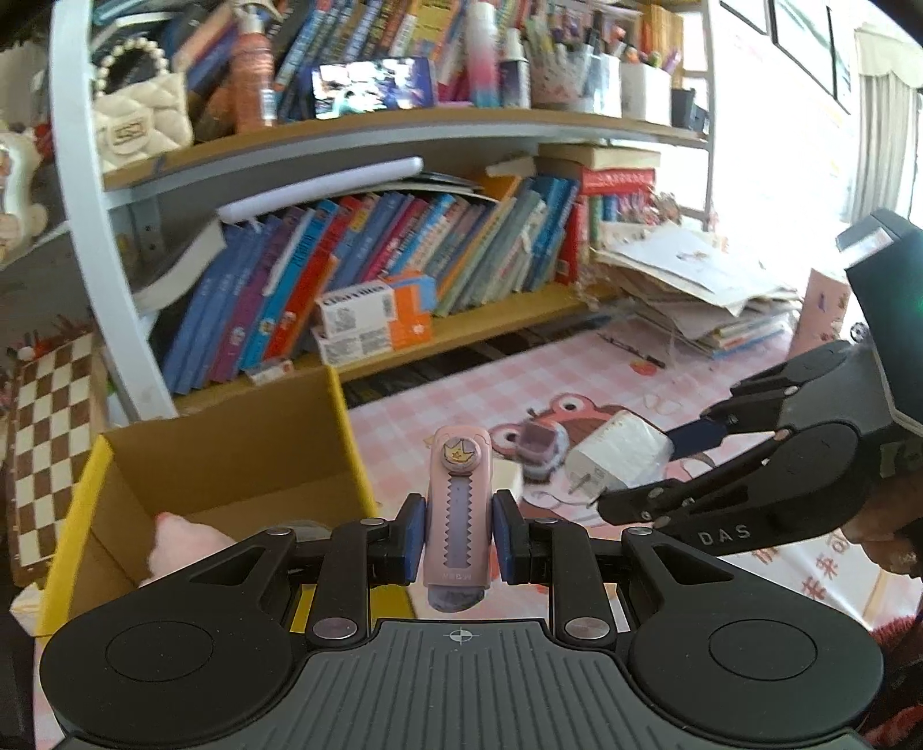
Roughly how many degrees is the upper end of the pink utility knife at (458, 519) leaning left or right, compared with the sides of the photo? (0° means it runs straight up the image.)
0°.
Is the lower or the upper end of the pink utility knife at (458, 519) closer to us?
The lower end.
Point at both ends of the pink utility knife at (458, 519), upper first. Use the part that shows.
(458, 425) and (457, 612)
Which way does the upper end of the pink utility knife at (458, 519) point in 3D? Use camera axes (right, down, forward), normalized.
[0.00, -0.85, 0.52]
